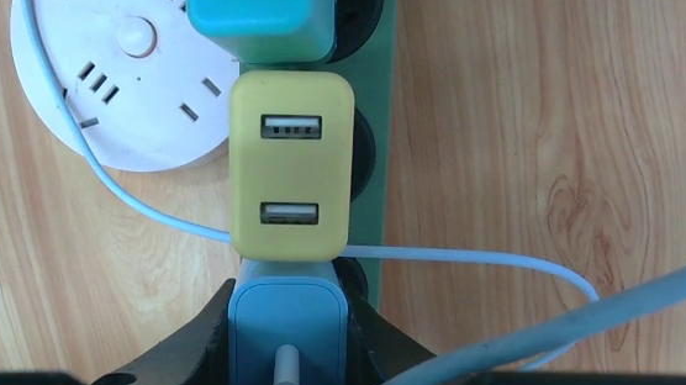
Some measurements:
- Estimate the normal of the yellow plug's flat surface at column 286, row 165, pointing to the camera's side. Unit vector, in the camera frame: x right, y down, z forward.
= x=0.07, y=0.12, z=-0.99
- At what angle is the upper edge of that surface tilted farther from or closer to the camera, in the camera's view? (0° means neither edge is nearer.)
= closer to the camera by 4°
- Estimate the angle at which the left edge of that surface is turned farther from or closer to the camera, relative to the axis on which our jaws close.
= farther from the camera by 2°
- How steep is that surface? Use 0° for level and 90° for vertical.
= 3°
